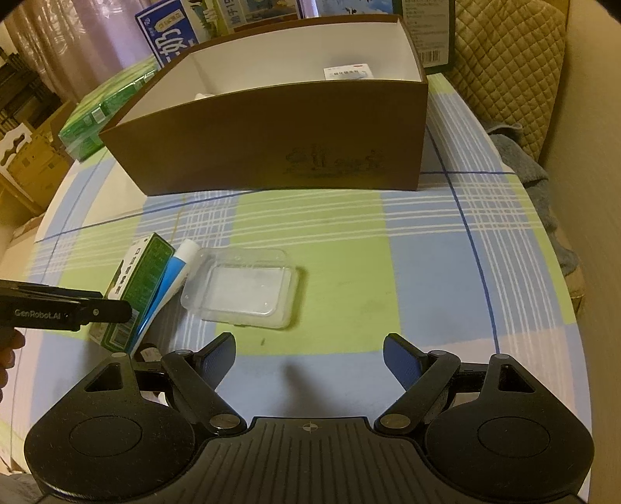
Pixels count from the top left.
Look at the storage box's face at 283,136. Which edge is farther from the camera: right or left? left
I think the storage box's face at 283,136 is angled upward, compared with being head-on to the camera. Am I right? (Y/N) N
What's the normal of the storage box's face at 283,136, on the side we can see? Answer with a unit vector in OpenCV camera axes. x=-0.17, y=0.86, z=-0.48
